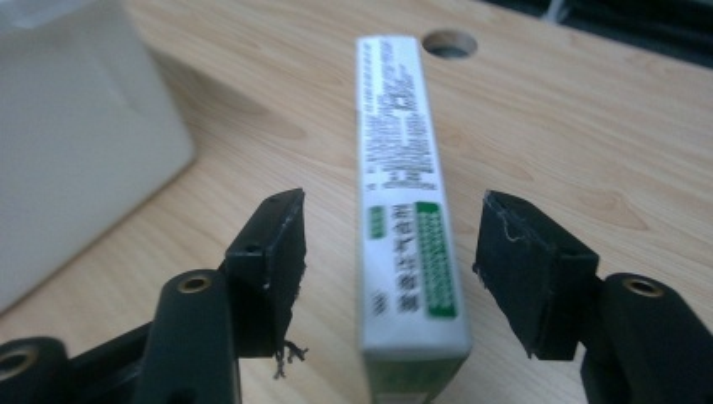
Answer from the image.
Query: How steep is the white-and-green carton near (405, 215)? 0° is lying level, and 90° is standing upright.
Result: 0°
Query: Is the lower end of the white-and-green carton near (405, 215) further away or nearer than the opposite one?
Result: Nearer
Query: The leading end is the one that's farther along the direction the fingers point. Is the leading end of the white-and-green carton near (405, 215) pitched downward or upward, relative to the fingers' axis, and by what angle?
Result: 38° upward
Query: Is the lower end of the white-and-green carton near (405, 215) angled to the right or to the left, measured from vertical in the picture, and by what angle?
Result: 5° to the right
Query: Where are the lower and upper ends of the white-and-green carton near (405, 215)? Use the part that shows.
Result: (421, 403) and (388, 34)
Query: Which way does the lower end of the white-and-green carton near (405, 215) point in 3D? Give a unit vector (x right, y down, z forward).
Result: (0.00, 0.82, -0.57)
